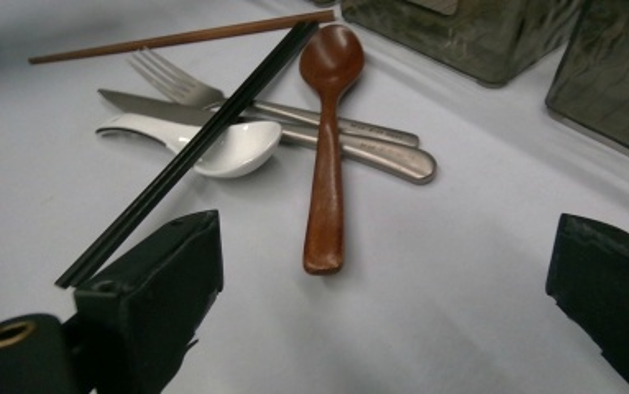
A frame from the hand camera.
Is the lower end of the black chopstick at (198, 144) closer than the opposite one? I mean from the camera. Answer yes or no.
Yes

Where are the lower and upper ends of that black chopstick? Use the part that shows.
(65, 289) and (314, 20)

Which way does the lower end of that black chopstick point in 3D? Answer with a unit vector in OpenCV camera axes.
x=-0.38, y=0.72, z=-0.59

